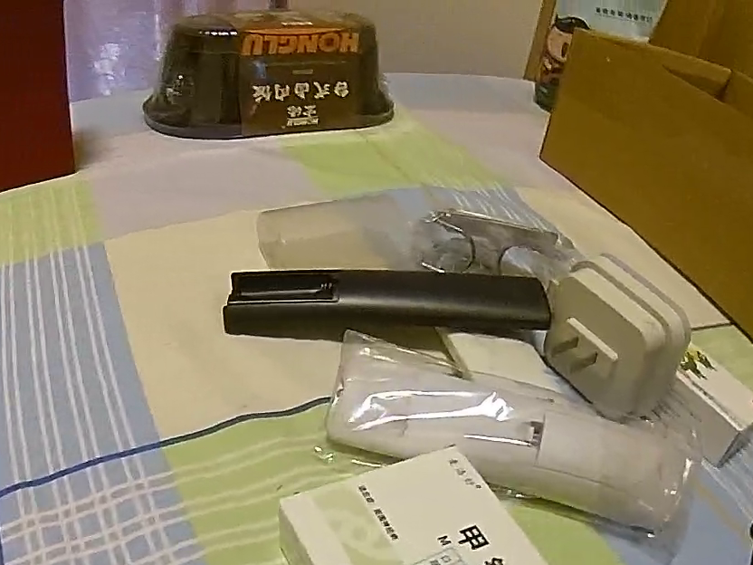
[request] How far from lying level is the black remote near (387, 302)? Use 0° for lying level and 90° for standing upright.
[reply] 7°
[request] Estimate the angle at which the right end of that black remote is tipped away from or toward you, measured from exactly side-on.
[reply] away by 4°
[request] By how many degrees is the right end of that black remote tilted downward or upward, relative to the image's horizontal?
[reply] 0°
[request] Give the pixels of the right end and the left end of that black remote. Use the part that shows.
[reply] (551, 306) and (223, 308)
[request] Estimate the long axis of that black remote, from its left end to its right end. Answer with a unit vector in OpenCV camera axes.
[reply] x=1.00, y=-0.01, z=0.05
